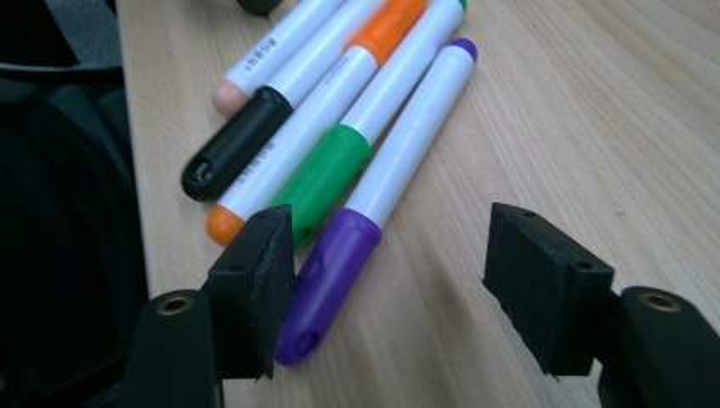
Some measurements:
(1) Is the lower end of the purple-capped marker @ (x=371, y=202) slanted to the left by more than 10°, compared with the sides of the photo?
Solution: yes
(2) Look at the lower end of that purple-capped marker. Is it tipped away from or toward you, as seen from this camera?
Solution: toward
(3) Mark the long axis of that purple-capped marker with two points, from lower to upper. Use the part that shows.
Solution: (x=279, y=363) and (x=465, y=38)
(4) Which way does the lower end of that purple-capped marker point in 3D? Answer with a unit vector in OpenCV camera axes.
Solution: [-0.47, 0.80, -0.39]
